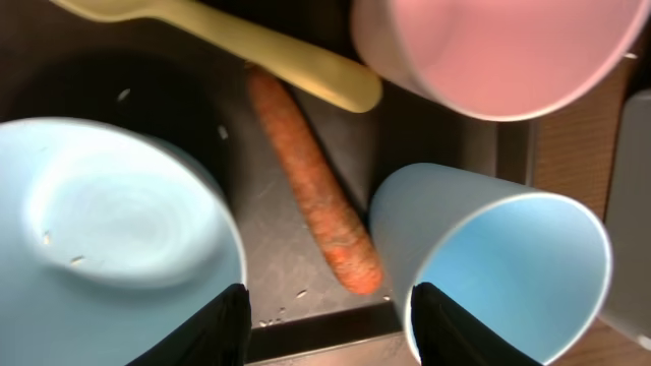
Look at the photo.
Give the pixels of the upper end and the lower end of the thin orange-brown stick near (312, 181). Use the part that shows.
(253, 66) and (369, 293)
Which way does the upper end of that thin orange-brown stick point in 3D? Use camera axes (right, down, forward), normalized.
(-0.44, -0.87, -0.22)
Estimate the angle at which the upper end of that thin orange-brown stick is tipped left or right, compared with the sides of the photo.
left by 27 degrees
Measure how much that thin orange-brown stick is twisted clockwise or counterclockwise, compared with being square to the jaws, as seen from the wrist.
counterclockwise by 27 degrees
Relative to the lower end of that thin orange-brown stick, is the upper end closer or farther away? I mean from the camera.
closer
